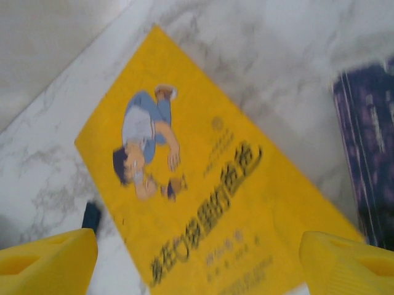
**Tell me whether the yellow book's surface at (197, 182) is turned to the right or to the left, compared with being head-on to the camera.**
to the left

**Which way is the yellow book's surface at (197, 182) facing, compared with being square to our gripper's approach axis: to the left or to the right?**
to the left

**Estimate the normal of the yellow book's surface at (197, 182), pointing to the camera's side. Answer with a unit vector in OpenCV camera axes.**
(-0.51, -0.11, -0.85)

